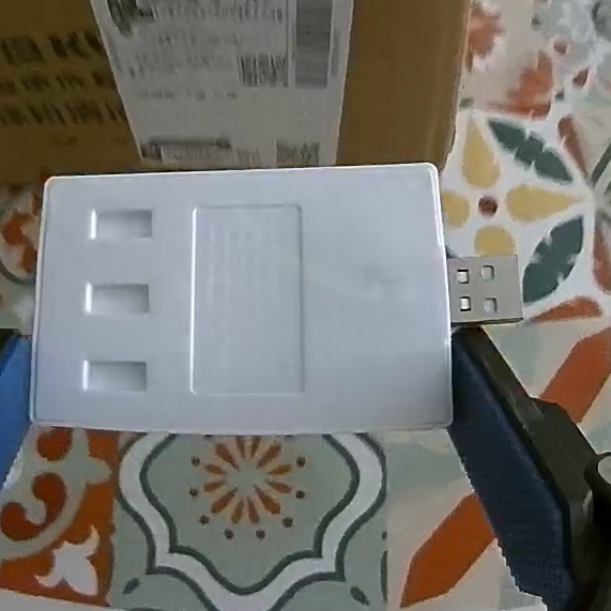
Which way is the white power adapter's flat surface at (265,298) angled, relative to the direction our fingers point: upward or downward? Up.
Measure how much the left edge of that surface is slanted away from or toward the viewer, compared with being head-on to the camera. 4 degrees away.
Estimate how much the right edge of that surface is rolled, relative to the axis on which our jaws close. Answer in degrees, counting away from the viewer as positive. -7
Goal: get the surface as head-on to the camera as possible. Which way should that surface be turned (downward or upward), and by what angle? Turn it 8 degrees down.
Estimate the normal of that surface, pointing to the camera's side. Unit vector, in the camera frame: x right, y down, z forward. (-0.02, -0.12, -0.99)
